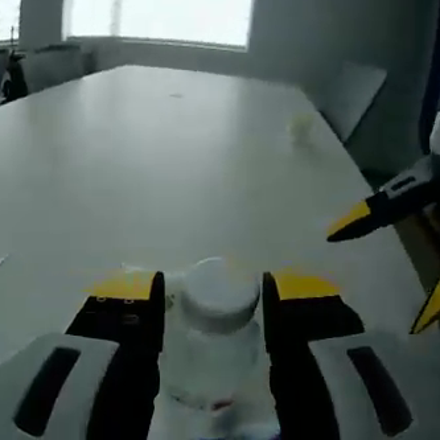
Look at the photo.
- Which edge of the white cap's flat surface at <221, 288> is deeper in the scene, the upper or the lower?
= Upper
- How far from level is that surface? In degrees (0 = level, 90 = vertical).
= 9°
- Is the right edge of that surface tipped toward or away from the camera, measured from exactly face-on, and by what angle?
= 0°
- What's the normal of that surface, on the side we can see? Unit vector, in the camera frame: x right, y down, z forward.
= [0.00, -0.84, -0.54]
